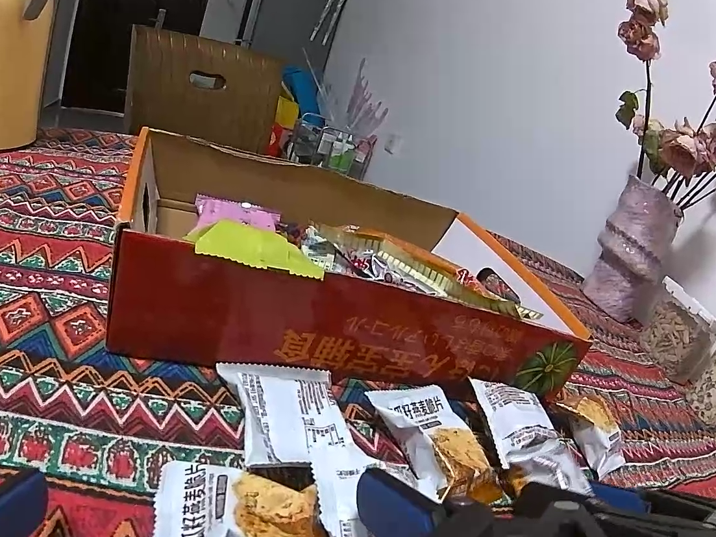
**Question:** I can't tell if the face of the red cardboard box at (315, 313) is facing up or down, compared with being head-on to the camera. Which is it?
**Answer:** Down

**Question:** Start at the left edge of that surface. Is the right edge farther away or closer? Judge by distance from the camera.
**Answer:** Farther away

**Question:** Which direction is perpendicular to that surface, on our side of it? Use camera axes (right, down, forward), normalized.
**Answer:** [0.29, 0.54, -0.79]

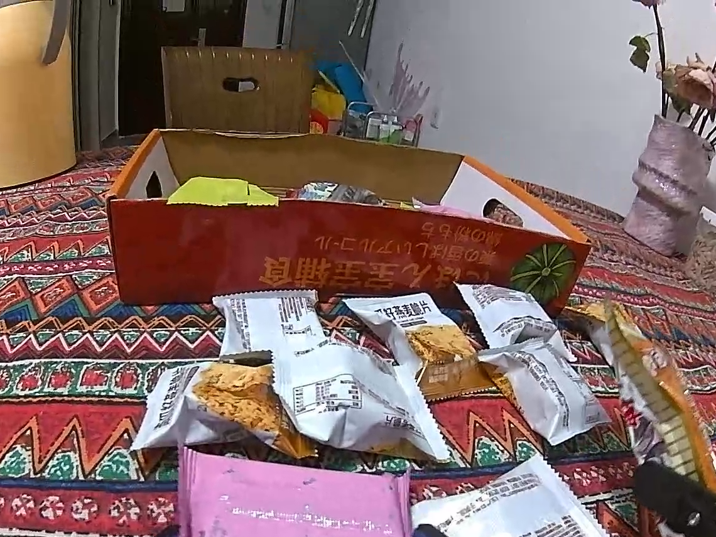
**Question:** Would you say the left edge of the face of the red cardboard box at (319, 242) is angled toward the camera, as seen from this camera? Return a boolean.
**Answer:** True

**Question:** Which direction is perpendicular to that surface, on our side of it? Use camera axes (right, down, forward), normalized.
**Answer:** [0.24, 0.51, -0.83]

